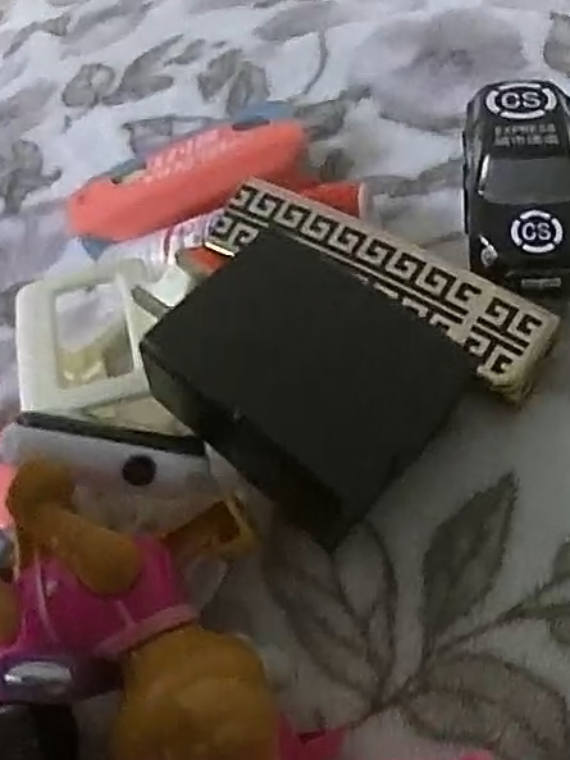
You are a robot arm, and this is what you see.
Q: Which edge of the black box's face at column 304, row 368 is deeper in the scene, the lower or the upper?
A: upper
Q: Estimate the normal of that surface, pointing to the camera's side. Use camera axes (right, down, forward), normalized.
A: x=0.00, y=-0.52, z=-0.86
